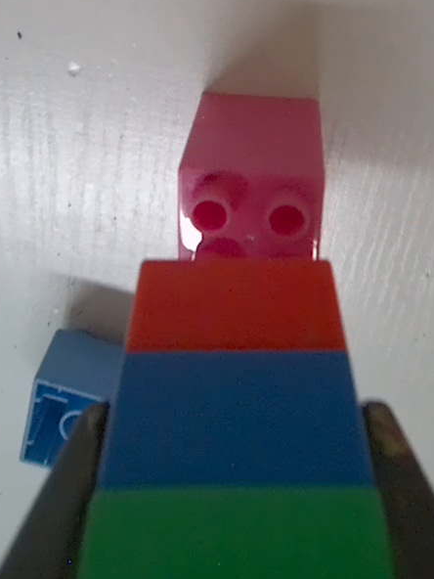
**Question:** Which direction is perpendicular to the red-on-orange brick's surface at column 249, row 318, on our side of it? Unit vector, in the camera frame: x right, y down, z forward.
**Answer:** x=-0.02, y=-0.71, z=-0.70

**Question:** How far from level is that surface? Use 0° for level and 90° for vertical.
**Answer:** 83 degrees

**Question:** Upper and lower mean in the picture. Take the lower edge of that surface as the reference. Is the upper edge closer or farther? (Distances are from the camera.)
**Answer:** Farther

